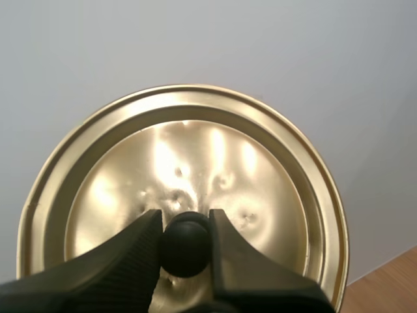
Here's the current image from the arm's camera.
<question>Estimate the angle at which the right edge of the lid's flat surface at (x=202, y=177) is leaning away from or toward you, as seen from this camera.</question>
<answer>0°</answer>
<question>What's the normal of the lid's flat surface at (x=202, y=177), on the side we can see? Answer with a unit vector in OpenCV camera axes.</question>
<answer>x=0.02, y=-0.12, z=-0.99</answer>
